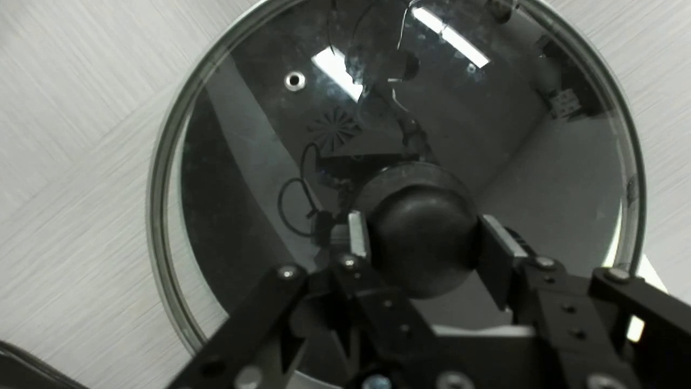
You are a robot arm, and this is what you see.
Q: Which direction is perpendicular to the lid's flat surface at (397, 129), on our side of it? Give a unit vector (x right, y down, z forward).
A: (0.03, 0.10, -0.99)
